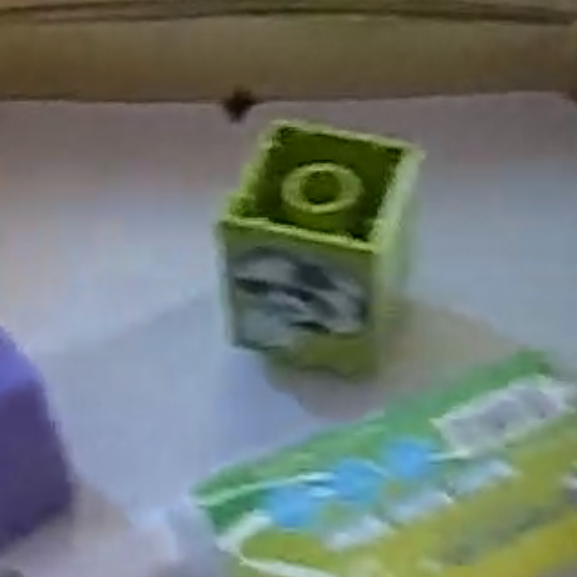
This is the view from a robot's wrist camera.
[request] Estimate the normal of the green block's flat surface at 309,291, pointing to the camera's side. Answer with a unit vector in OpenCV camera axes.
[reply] (-0.32, 0.70, -0.64)
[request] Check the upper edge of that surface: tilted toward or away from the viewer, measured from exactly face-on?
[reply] Toward.
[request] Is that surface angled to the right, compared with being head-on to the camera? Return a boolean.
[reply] False
